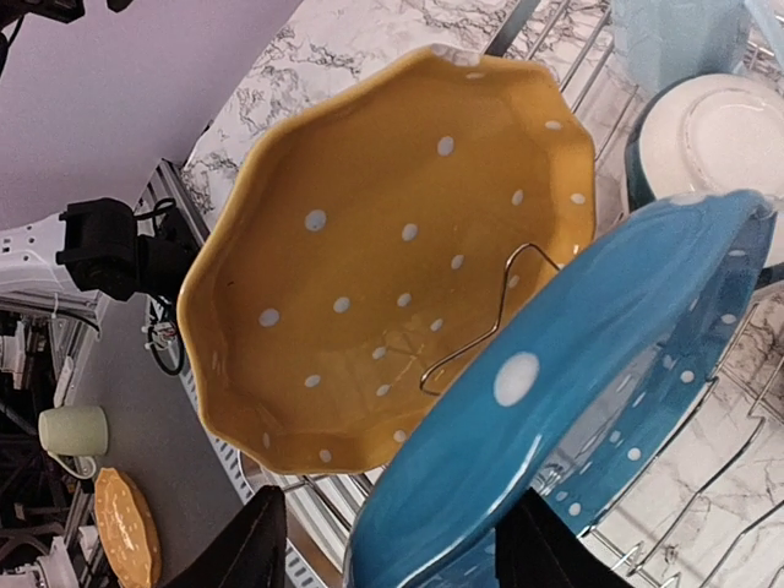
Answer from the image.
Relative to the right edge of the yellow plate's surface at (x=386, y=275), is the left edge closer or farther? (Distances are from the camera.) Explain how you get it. Normal (right, down, forward): [0.51, 0.50, -0.70]
Result: Closer.
